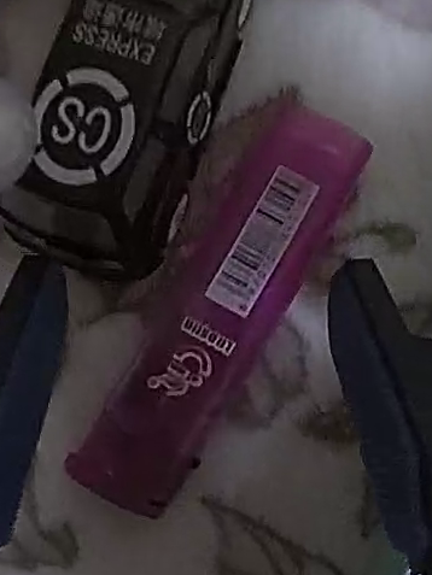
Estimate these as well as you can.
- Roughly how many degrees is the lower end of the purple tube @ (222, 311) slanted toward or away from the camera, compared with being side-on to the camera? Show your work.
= Ends: lower (110, 501); upper (326, 116)
Axis, upper to lower (right, down, forward): x=-0.48, y=0.88, z=0.04
Result: Away by 4 degrees.
